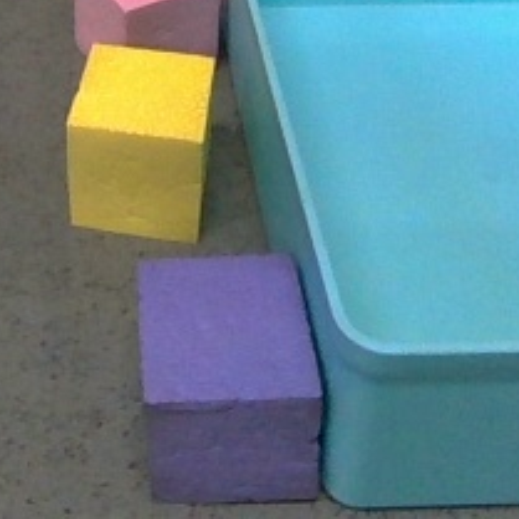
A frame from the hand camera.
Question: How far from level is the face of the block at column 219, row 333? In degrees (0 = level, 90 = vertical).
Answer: 2 deg

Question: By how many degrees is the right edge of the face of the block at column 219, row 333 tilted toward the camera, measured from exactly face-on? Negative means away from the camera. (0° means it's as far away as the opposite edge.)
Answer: -5

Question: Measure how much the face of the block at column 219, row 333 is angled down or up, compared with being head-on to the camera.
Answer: 36 deg up

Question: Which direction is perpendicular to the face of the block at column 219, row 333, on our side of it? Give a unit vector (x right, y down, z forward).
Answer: [0.10, -0.64, -0.76]

